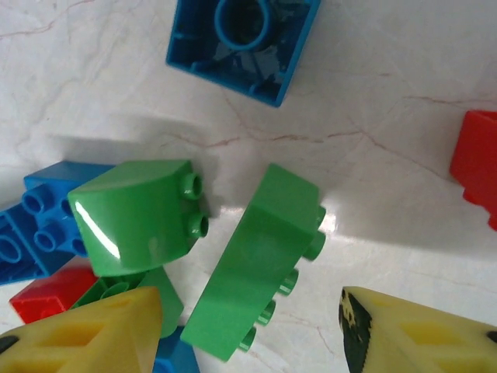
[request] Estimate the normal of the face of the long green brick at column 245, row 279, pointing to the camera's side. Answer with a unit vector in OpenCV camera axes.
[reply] [-0.22, 0.41, -0.88]
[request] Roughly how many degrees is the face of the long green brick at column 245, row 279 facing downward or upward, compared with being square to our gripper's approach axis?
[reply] 1° up.
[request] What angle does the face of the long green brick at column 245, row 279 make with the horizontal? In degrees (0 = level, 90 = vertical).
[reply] 1°.
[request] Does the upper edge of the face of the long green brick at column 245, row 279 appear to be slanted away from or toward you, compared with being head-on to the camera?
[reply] Toward.
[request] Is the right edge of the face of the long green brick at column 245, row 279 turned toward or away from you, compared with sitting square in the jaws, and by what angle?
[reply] 13° toward.
